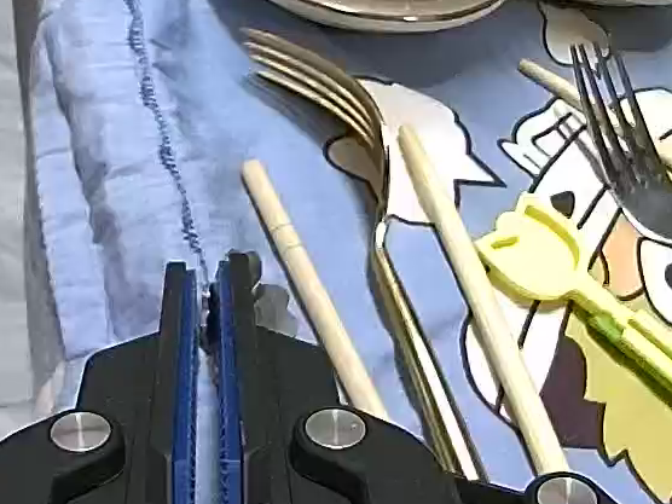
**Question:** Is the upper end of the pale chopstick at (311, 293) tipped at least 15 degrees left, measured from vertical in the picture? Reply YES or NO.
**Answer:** YES

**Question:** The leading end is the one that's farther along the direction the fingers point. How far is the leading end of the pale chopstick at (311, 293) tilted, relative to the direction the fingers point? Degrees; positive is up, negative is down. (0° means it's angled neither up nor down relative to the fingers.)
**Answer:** 30

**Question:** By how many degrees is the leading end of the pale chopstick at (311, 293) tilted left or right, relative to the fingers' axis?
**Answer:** Left by 22 degrees

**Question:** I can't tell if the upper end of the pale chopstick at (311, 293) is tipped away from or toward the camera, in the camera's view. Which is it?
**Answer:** Away from the camera

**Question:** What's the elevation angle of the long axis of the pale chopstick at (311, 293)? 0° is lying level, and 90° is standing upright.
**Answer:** 3 degrees

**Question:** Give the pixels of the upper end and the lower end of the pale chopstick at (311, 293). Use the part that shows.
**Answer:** (245, 161) and (377, 425)

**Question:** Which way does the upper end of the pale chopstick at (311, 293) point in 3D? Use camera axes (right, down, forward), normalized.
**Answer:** x=-0.43, y=-0.78, z=0.45

